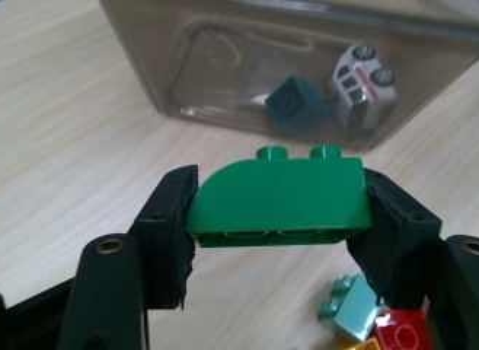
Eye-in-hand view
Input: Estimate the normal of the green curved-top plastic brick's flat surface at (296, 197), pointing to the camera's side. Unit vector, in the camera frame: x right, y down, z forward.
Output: [-0.02, -0.36, -0.93]
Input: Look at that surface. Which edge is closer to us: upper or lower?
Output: Lower.
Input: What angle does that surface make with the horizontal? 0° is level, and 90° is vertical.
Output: 6°.
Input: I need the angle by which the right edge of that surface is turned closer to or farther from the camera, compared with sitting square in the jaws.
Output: 0°.
